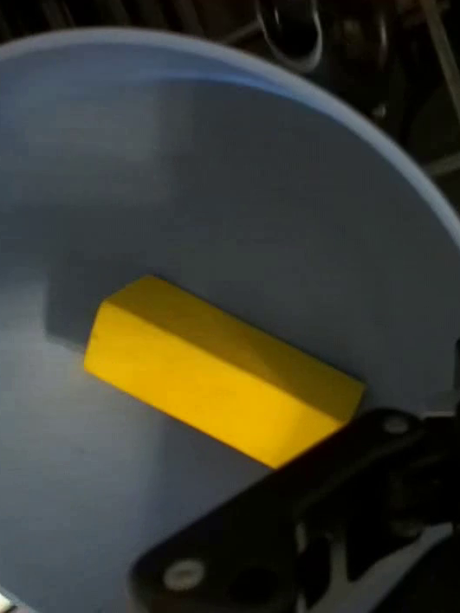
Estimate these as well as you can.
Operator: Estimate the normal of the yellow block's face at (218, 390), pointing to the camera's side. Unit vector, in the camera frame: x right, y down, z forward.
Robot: x=-0.37, y=0.28, z=-0.88
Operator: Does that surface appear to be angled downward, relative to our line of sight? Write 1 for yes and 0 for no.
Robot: 1
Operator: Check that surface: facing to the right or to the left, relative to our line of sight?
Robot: To the left
